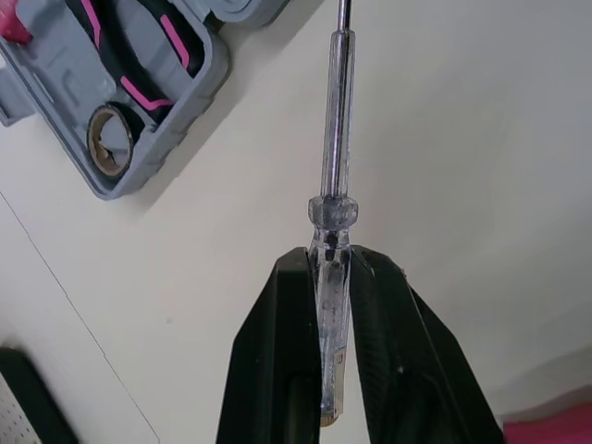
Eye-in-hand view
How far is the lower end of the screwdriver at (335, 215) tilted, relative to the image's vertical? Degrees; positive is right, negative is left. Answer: -1
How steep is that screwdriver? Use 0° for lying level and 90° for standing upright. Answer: 6°.
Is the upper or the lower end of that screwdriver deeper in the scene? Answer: The lower end.
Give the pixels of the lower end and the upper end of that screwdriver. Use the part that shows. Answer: (331, 426) and (339, 0)
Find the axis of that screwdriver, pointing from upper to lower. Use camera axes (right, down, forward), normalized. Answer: x=0.00, y=0.99, z=0.13
